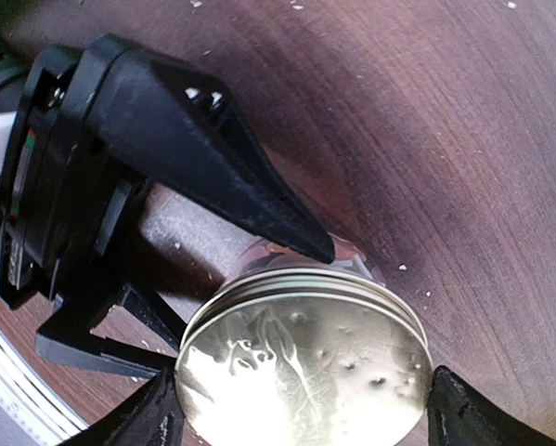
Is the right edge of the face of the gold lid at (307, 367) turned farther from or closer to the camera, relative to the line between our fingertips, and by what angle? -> 2 degrees farther from the camera
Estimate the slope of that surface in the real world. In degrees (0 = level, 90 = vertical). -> 4 degrees
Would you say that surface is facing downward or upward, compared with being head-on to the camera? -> Downward
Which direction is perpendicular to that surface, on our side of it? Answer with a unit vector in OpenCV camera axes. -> (-0.05, 0.19, -0.98)
